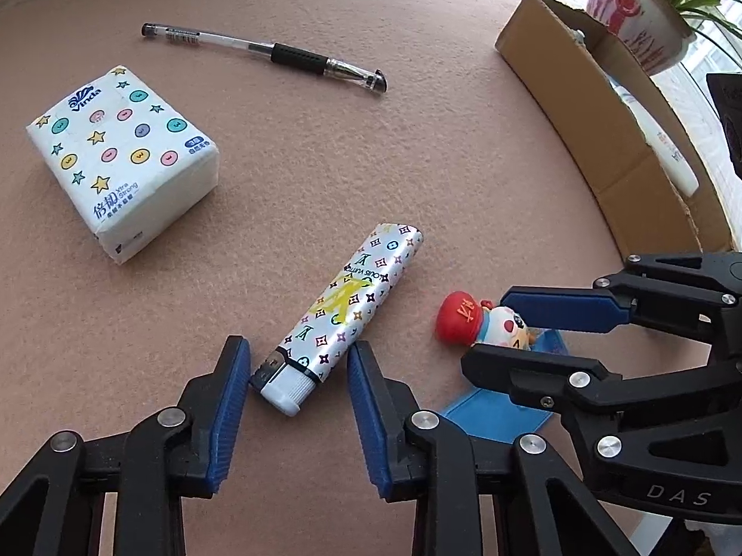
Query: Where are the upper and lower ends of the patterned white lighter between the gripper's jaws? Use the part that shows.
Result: x=409, y=222 and x=269, y=402
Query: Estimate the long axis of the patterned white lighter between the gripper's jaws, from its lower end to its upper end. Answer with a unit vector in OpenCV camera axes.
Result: [0.52, -0.70, 0.49]
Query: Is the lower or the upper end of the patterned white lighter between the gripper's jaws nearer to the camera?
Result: lower
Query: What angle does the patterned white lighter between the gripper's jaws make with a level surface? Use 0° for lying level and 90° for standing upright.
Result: 3°
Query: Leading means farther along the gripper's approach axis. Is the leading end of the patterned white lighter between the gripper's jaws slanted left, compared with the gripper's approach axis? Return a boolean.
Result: false
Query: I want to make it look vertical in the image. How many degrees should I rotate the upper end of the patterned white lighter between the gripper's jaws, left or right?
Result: turn it left by 38°
